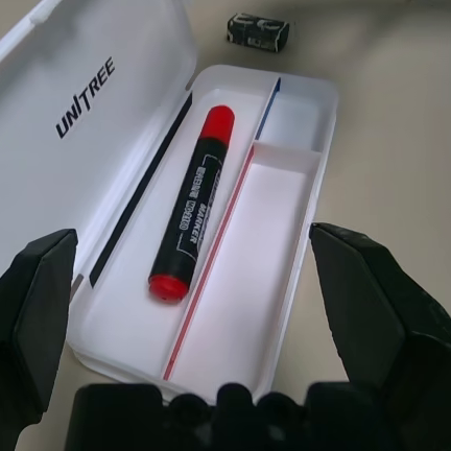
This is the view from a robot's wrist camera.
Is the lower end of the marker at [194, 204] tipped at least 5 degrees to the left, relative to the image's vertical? Yep
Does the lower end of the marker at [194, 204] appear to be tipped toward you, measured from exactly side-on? Yep
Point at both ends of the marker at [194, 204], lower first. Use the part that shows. [163, 300] and [225, 106]
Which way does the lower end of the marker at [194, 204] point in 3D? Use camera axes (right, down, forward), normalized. (-0.19, 0.78, -0.59)
